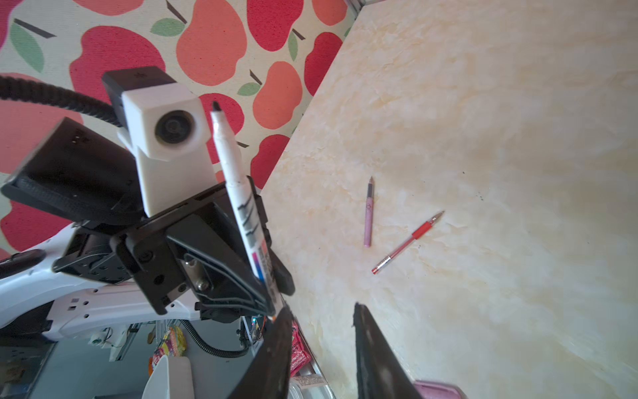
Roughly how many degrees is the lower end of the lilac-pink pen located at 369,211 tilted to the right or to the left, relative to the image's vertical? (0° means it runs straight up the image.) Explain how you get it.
Ends: lower 366,247; upper 371,176
Result: 4 deg left
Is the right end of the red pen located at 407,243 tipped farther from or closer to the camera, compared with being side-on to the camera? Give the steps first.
Ends: right 444,211; left 372,272
Axis, left to right (right, down, forward): [0.65, -0.67, -0.34]
Result: closer
